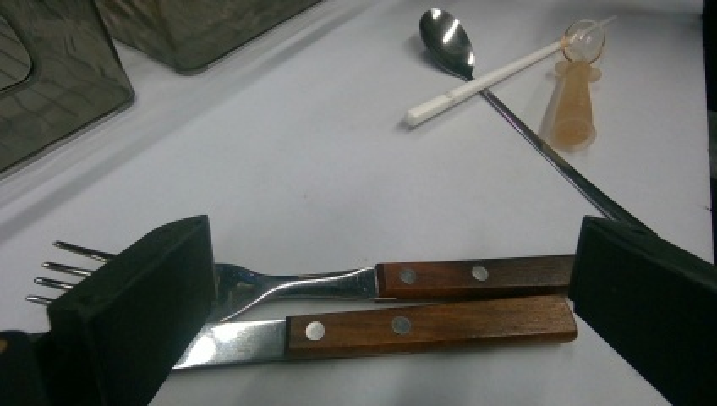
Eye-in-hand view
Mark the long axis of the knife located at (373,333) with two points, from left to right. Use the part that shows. (176,349) and (572,316)
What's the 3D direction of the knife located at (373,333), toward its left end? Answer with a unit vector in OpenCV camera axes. (-1.00, 0.05, -0.08)
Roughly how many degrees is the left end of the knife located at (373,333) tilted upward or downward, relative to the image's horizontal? 5° downward
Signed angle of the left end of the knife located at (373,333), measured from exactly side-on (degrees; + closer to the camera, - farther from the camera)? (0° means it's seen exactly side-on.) 7
